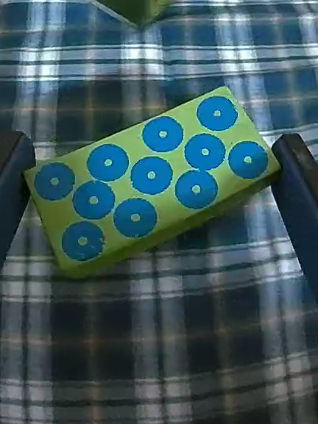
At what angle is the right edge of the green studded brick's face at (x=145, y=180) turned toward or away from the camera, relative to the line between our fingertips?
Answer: toward the camera by 1°
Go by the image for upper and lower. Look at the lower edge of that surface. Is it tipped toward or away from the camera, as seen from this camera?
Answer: toward the camera
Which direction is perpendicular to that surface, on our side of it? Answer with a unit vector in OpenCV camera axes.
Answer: x=0.01, y=-0.26, z=-0.97
